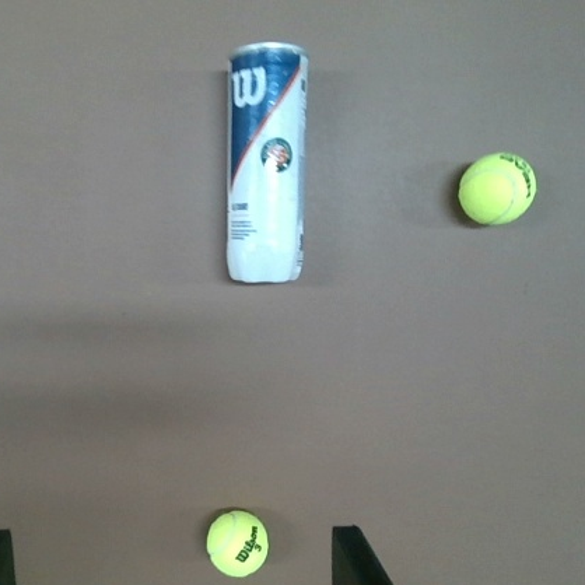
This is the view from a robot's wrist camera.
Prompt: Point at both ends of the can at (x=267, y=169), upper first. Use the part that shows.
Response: (x=270, y=42) and (x=263, y=282)

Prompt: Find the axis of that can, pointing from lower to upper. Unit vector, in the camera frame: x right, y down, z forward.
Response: [0.03, -0.99, -0.11]

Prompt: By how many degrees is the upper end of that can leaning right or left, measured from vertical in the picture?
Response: 2° right

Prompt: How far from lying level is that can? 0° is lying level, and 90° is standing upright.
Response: 0°

